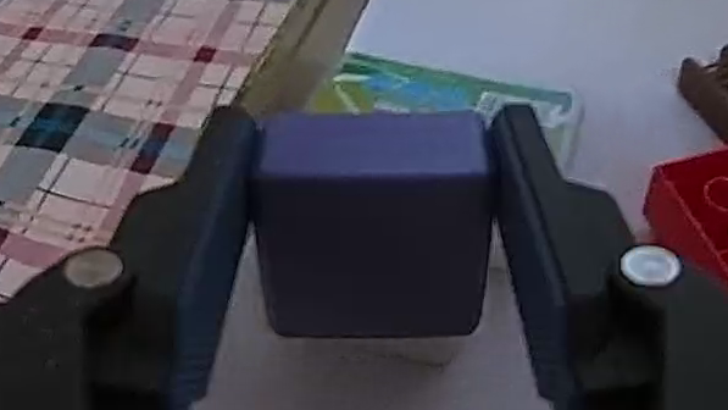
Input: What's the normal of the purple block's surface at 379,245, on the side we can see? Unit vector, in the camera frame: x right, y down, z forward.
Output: x=-0.03, y=0.70, z=-0.72
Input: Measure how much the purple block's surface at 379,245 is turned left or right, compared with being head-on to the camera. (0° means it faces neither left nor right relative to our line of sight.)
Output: left by 1 deg
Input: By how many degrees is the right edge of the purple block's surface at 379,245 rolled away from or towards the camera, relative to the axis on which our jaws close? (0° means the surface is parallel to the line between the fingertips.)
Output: towards by 2 deg
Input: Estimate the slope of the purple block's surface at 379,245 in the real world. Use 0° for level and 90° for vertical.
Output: 87 deg
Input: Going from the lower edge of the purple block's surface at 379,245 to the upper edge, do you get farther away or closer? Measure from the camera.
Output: closer
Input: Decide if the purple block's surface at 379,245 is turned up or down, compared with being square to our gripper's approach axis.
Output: down
